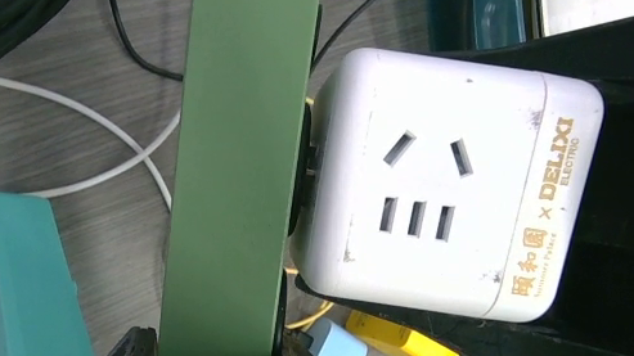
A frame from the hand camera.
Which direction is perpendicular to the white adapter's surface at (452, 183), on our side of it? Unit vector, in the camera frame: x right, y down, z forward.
[0.18, -0.01, -0.98]
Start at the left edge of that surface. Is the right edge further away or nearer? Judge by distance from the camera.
Further away
